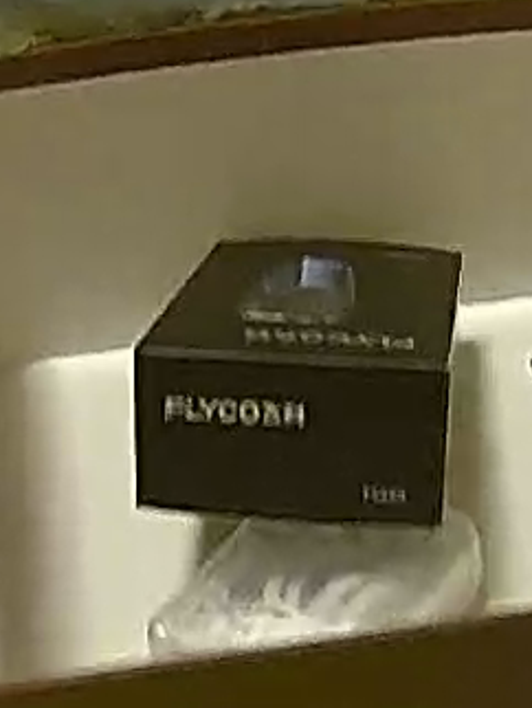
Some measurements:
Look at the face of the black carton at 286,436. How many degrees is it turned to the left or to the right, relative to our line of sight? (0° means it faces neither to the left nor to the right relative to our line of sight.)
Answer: 7 deg left
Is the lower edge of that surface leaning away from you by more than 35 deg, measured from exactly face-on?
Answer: No
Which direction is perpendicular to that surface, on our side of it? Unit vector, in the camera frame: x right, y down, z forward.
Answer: [-0.13, 0.25, -0.96]
